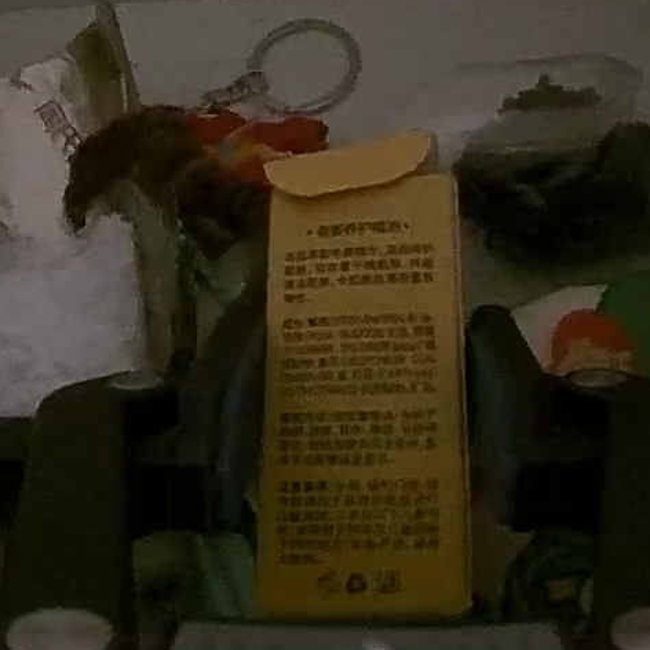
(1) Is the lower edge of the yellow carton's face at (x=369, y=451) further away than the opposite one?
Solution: nope
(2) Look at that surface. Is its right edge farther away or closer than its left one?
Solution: closer
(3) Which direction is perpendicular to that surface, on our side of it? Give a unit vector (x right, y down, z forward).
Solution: (-0.20, -0.46, -0.86)
